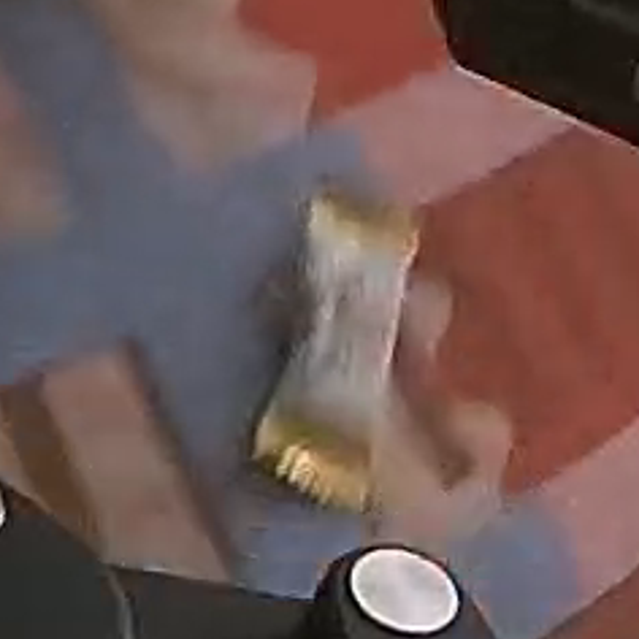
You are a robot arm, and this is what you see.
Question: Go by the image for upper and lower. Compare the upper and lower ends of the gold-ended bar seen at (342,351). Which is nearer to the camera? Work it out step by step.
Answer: Ends: upper (375,195); lower (302,505)
Axis, lower to upper (right, down, forward): x=0.18, y=-0.84, z=0.51
Result: lower

